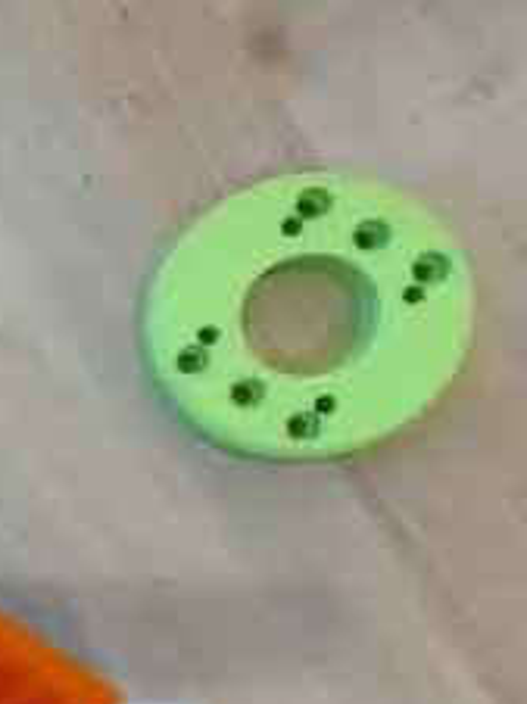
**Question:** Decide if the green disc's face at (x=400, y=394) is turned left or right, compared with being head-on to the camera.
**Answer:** Right

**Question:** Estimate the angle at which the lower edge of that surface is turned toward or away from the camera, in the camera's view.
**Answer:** 5° toward

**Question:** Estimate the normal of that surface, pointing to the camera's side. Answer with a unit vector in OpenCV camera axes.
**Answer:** x=0.27, y=-0.11, z=-0.96

